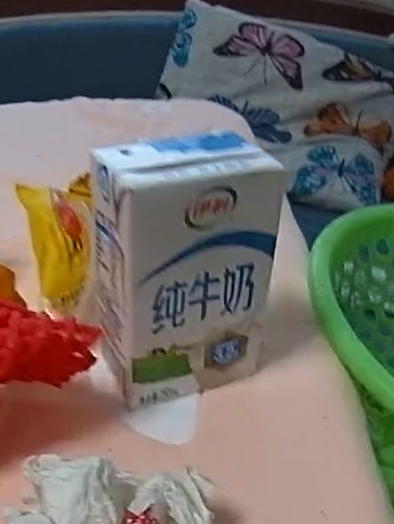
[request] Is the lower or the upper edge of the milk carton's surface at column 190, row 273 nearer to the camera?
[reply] Upper.
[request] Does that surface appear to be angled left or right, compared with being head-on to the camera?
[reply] Right.
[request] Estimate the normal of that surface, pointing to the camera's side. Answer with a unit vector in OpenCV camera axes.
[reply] [0.46, 0.49, -0.73]
